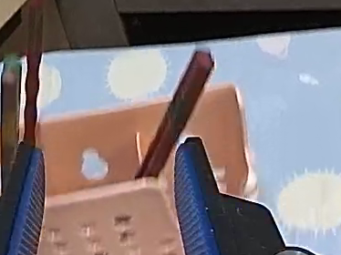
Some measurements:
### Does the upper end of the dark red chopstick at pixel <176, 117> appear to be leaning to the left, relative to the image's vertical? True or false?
false

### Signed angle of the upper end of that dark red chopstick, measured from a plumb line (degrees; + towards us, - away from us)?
8

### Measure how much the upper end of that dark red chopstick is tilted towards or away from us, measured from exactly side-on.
42° towards us

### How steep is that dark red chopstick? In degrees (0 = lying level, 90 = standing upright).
61°

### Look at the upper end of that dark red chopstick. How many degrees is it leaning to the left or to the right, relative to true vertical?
28° to the right

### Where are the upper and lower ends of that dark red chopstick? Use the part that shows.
<208, 51> and <144, 182>

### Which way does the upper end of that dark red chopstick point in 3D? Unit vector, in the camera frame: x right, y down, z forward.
[0.32, -0.67, -0.67]

